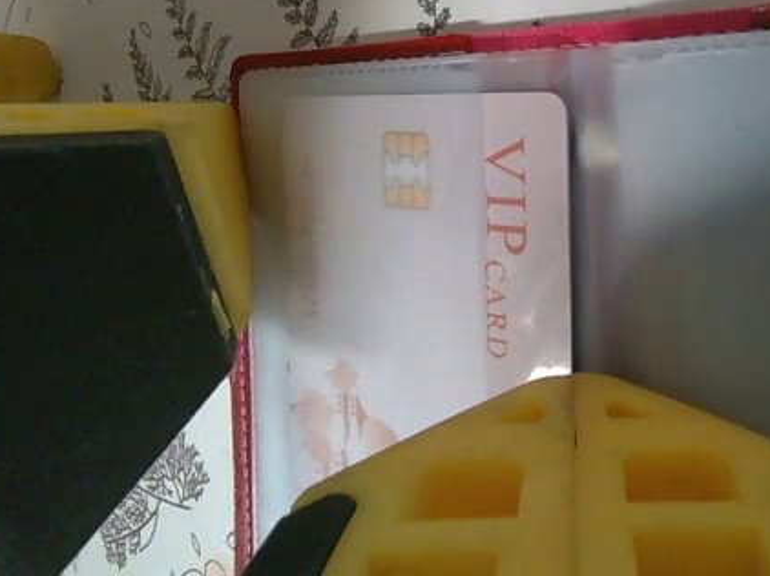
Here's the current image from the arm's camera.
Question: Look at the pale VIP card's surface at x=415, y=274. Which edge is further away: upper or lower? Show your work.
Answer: Normal (right, down, forward): x=-0.71, y=0.22, z=-0.67
Result: lower

